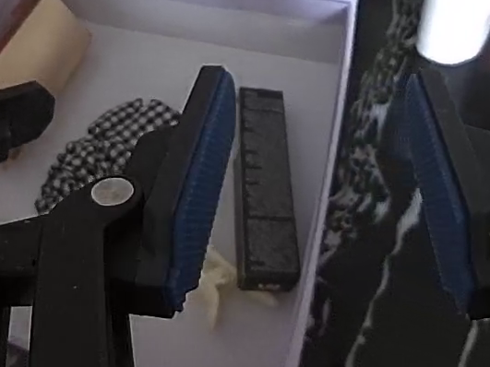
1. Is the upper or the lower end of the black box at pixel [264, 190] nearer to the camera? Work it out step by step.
Ends: upper [256, 87]; lower [273, 291]
Axis, lower to upper (right, down, forward): [-0.04, -0.84, 0.55]
Result: lower
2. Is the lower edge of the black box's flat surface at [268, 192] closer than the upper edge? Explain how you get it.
Normal (right, down, forward): [0.08, -0.55, -0.83]
Result: yes
